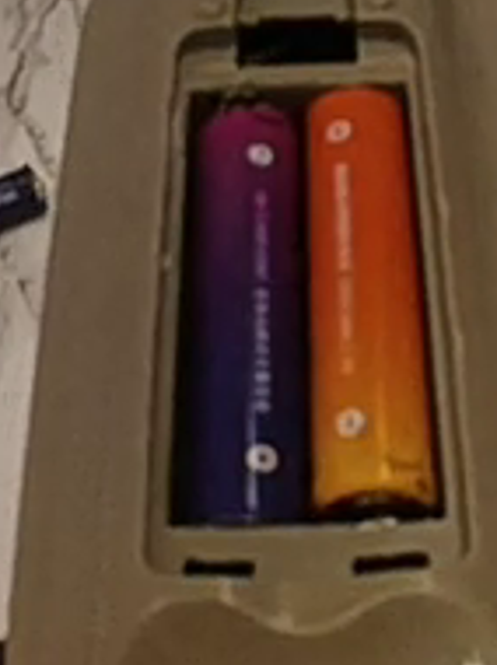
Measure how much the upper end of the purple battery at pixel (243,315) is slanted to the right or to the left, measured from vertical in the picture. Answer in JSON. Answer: {"direction": "right", "degrees": 1}
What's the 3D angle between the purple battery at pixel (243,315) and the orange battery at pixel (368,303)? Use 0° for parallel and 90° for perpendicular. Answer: 1 degree
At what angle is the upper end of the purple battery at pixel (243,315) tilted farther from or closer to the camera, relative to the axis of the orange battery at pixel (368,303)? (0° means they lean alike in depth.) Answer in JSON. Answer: {"direction": "closer", "degrees": 1}
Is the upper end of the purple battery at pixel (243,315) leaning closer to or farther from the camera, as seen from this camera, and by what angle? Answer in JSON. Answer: {"direction": "farther", "degrees": 32}
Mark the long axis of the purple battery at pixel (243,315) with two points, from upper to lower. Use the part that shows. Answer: (248,107) and (239,524)
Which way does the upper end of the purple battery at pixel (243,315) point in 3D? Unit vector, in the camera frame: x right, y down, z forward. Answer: x=0.02, y=-0.86, z=0.50
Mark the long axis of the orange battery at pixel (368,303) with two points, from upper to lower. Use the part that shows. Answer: (359,90) and (375,515)
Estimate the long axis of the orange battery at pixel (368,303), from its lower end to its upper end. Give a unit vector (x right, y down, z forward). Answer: x=0.03, y=-0.86, z=0.51
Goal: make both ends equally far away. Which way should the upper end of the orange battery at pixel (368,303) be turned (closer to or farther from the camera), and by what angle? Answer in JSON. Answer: {"turn": "closer", "degrees": 33}
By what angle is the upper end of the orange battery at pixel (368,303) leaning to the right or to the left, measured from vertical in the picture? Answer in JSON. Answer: {"direction": "left", "degrees": 2}
